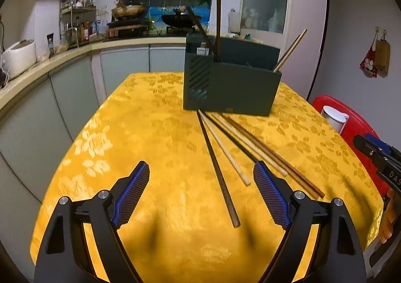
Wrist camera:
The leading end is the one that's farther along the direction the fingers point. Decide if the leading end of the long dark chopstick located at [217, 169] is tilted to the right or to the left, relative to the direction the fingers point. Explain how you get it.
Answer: Ends: upper [197, 110]; lower [237, 227]
Axis, lower to upper (right, down, forward): (-0.19, -0.66, 0.73)
Fingers: (-0.01, -0.38, 0.93)
Result: To the left.
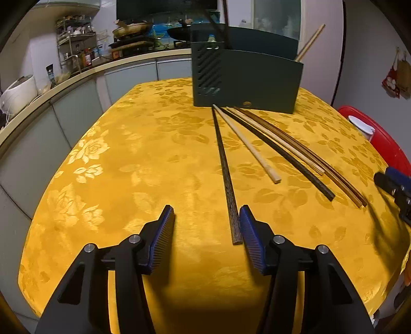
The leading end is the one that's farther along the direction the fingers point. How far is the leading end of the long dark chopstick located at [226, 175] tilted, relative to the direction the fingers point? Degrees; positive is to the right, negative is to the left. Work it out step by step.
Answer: Ends: upper [212, 107]; lower [237, 244]
Axis, lower to upper (right, down, forward): (-0.04, -0.69, 0.73)
Fingers: (-0.01, -0.24, 0.97)
Result: -2
